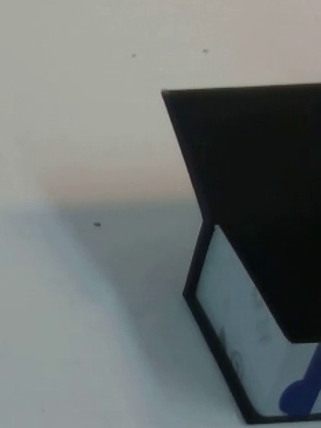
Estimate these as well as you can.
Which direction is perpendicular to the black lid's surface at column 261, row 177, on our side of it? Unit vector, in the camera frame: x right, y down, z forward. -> (0.22, -0.66, -0.72)
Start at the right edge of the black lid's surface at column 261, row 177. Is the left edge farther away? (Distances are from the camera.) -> no
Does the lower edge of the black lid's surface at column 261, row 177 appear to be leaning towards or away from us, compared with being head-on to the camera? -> towards
